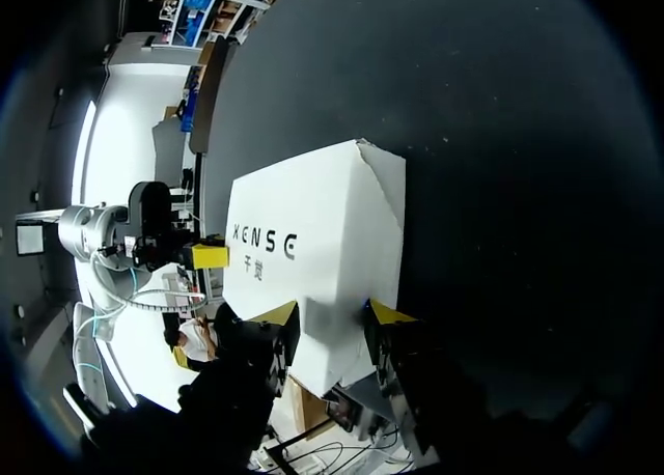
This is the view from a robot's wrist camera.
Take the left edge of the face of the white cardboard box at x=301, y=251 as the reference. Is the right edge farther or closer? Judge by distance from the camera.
closer
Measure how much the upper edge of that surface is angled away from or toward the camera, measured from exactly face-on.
0 degrees
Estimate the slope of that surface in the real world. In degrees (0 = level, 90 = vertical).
5 degrees
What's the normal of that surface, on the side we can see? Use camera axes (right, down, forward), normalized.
[-0.73, -0.04, -0.68]
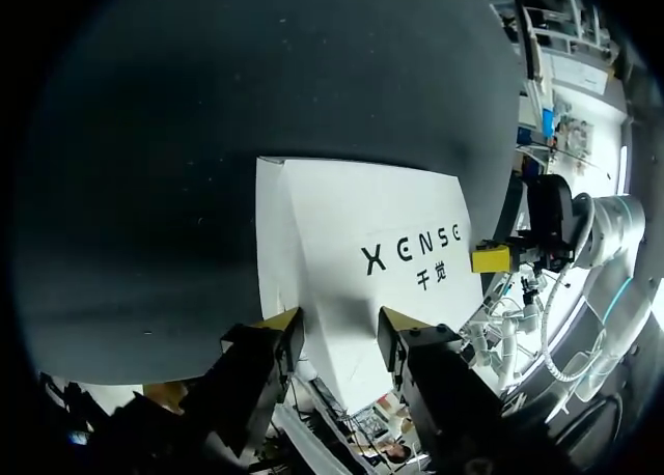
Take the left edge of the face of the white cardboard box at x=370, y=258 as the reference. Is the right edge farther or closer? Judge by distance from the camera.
farther
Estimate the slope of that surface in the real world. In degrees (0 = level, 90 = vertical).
30 degrees
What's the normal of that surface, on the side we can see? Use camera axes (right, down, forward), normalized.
[0.50, -0.11, -0.86]
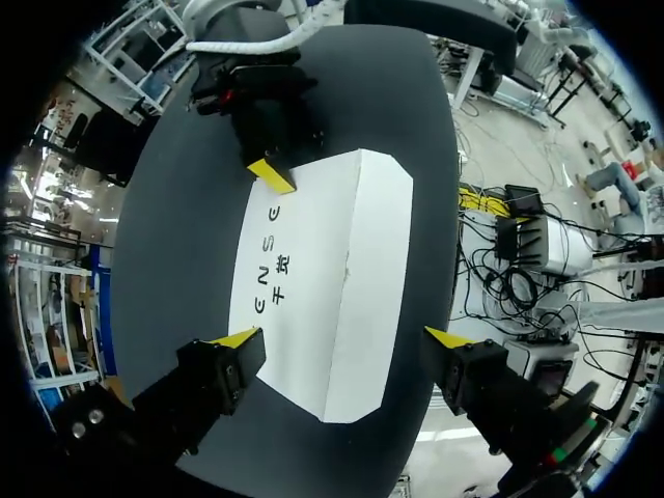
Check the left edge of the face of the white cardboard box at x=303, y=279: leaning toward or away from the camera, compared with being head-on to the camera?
away
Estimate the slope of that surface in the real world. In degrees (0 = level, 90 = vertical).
27 degrees
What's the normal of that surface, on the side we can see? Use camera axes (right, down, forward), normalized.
[-0.60, -0.20, -0.77]
